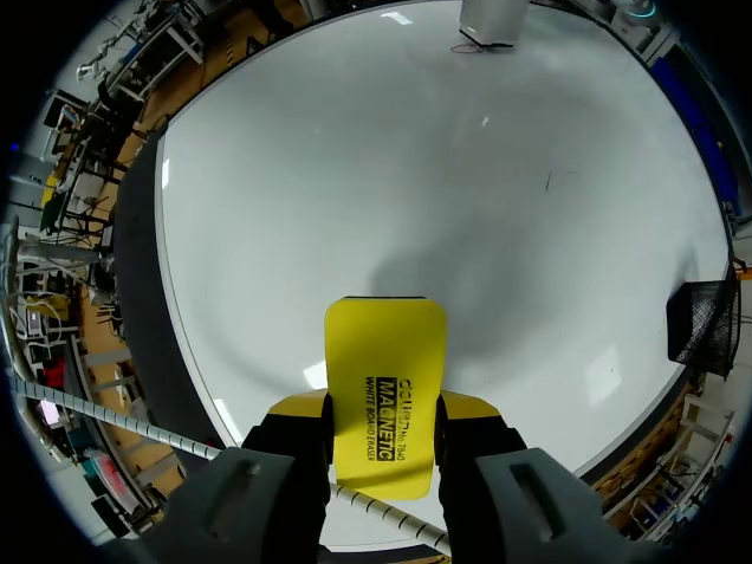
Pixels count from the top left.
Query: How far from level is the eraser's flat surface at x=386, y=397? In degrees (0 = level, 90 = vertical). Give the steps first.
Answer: Normal (right, down, forward): [-0.04, -0.07, -1.00]
Up: [-0.14, -0.04, -0.99]
Result: 6°.
